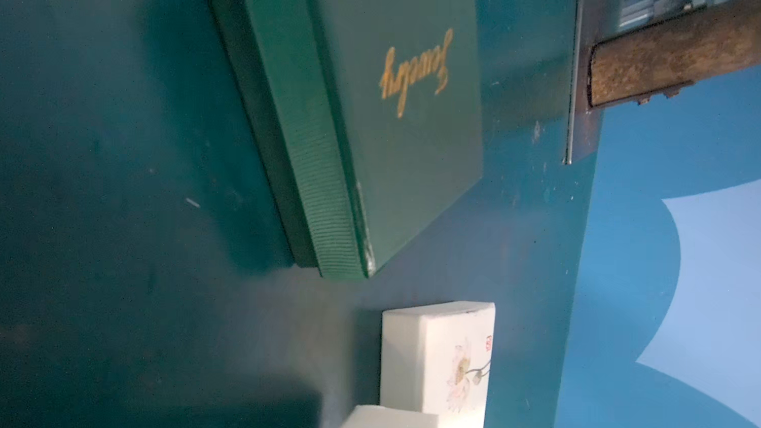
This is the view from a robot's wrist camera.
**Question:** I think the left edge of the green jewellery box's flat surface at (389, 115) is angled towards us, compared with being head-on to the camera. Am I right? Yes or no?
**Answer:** yes

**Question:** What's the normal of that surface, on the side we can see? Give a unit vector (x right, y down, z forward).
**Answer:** [0.82, -0.04, -0.57]

